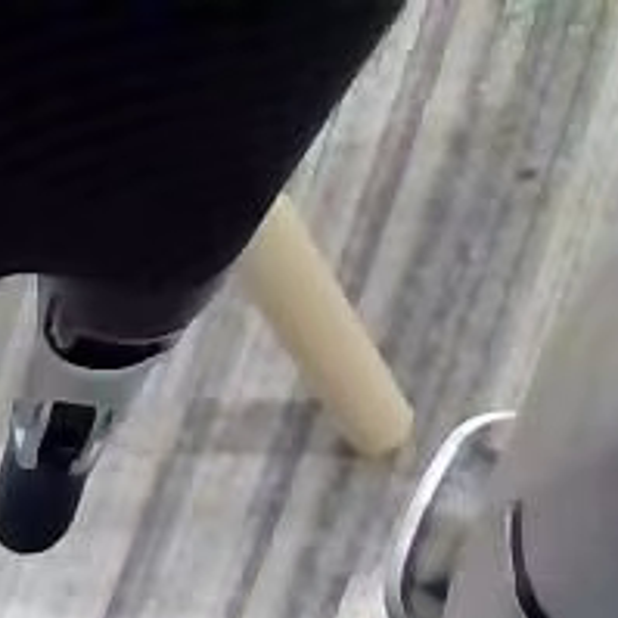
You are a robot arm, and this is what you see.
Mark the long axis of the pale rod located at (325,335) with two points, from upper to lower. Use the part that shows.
(254,217) and (395,451)
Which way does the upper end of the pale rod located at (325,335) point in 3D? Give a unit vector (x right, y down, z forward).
x=-0.37, y=-0.58, z=-0.73
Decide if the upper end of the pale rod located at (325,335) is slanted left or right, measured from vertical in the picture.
Left
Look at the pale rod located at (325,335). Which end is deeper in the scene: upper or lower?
Lower
